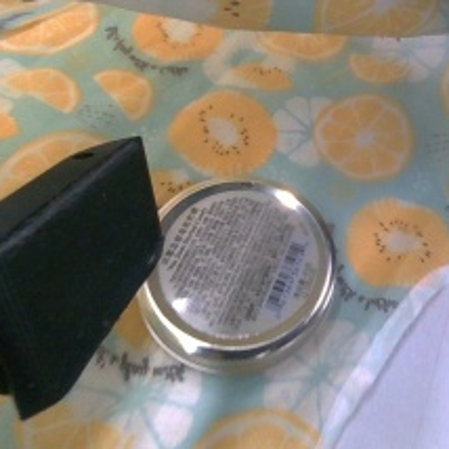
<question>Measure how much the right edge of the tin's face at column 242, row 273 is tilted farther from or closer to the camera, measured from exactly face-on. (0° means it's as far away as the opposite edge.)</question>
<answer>closer to the camera by 1 degree</answer>
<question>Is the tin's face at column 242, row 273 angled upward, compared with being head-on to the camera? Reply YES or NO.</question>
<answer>YES</answer>
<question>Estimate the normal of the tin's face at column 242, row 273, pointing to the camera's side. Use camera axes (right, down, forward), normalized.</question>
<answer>x=-0.04, y=-0.45, z=-0.89</answer>
